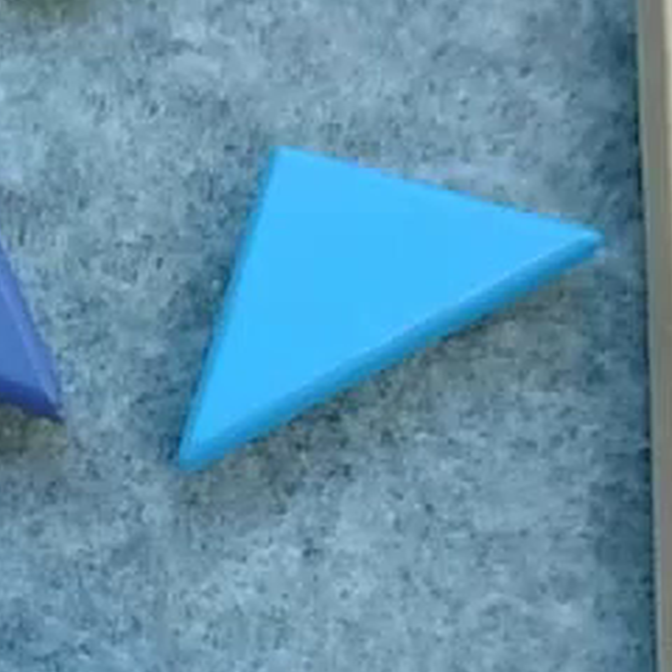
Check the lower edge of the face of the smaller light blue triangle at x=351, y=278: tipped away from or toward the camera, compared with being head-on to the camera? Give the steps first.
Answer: Normal (right, down, forward): x=0.06, y=-0.22, z=-0.97
Result: toward the camera
